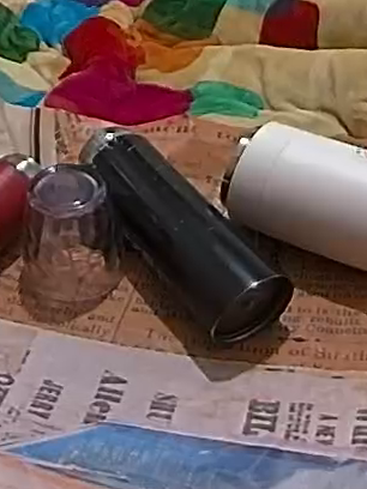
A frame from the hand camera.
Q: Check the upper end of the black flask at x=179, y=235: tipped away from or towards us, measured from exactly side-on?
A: Away
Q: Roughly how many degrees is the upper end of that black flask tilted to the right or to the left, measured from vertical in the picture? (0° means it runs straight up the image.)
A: 39° left
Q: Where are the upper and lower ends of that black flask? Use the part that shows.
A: x=98, y=134 and x=261, y=333
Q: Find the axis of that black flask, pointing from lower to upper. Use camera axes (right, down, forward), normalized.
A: (-0.51, -0.65, 0.57)
